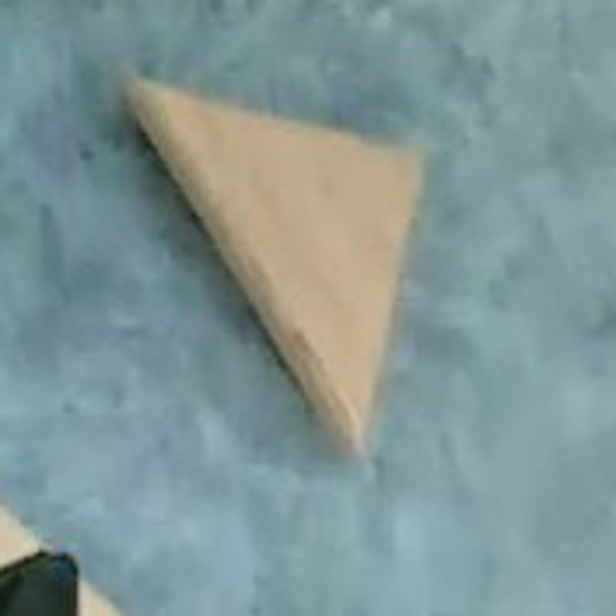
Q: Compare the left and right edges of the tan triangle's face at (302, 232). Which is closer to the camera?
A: the left edge
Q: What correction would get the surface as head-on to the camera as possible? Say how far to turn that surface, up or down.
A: turn it 11° down
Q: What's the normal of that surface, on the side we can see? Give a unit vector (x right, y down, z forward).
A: (0.20, -0.15, -0.97)
